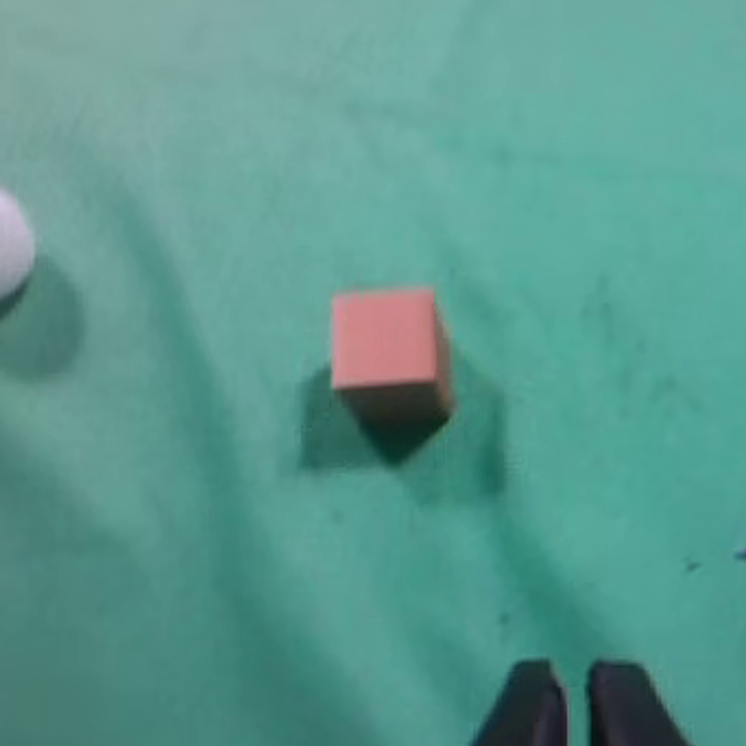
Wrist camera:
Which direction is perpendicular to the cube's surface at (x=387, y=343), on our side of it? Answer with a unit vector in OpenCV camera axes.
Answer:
[-0.22, -0.46, -0.86]
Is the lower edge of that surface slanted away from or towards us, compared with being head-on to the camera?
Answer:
towards
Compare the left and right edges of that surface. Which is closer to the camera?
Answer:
right
